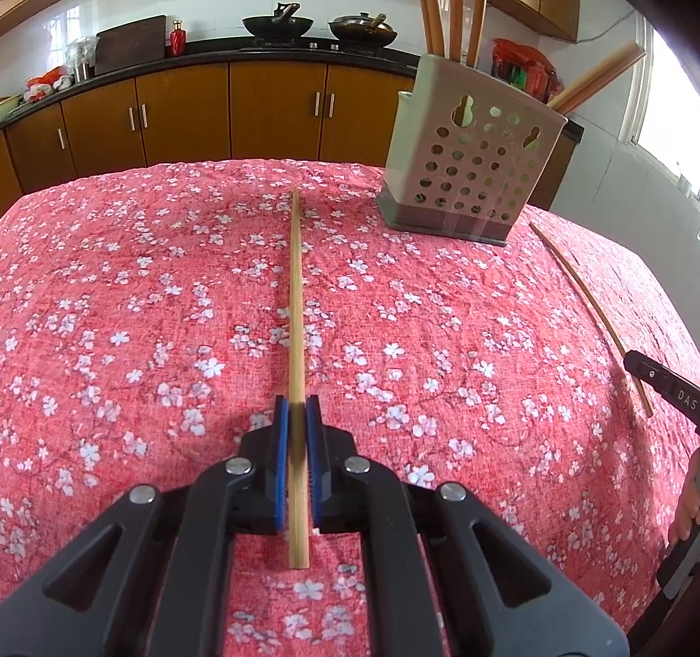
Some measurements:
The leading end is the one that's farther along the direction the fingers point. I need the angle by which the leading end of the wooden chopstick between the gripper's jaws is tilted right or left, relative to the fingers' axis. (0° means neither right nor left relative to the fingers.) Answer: 0 deg.
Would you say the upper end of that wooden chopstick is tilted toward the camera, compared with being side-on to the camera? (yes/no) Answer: No.
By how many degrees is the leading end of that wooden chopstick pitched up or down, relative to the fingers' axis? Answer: Up by 35 deg.
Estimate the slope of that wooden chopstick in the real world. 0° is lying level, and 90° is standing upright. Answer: 1 deg.
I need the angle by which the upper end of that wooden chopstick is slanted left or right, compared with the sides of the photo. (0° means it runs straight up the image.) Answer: 0 deg.
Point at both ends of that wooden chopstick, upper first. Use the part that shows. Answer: column 295, row 188 and column 298, row 569
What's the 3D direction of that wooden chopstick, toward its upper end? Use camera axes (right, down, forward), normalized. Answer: (-0.11, -0.77, 0.63)
